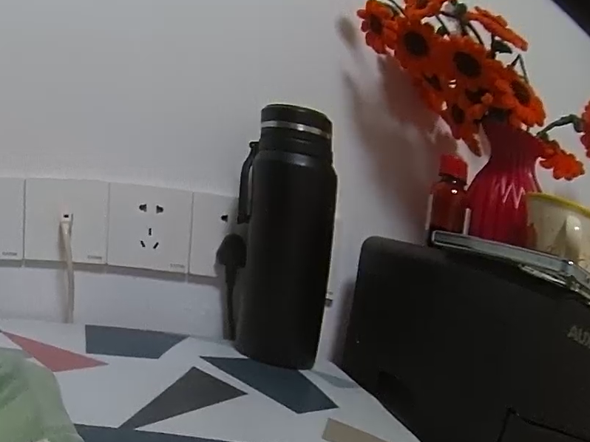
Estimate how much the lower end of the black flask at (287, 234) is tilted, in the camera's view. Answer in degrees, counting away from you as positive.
-1
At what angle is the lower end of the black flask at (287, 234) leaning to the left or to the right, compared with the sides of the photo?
left by 5°
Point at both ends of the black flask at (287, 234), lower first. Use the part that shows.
(270, 363) and (294, 105)
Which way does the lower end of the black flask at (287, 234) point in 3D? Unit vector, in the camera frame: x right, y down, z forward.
x=-0.15, y=0.99, z=-0.04
